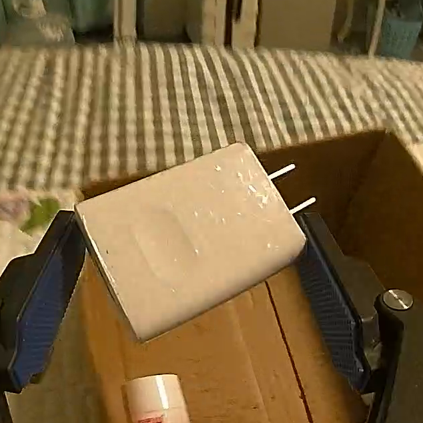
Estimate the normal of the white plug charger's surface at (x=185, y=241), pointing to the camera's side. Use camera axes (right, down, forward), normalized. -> x=0.16, y=-0.28, z=-0.95
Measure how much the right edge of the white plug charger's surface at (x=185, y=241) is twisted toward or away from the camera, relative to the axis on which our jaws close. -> 5 deg away.
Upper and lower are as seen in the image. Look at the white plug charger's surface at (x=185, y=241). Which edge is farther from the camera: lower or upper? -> Upper.
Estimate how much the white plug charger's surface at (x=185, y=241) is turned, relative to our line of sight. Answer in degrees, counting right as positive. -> 6
